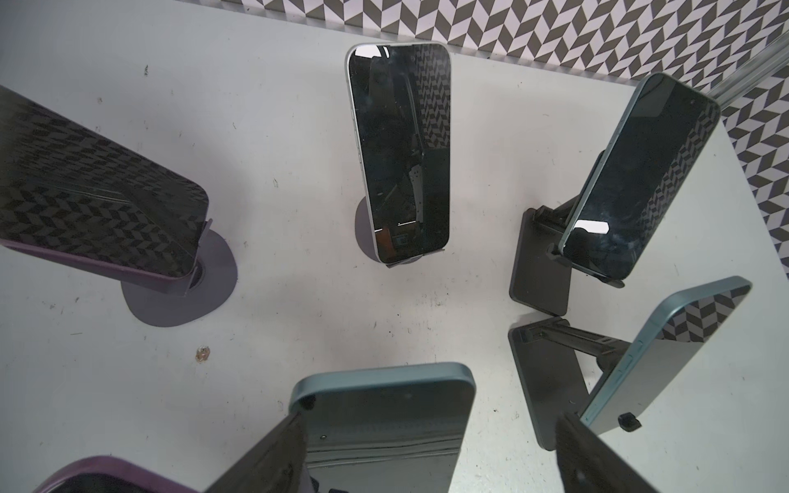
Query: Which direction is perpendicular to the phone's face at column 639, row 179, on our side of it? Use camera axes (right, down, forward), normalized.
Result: x=-0.11, y=0.21, z=-0.97
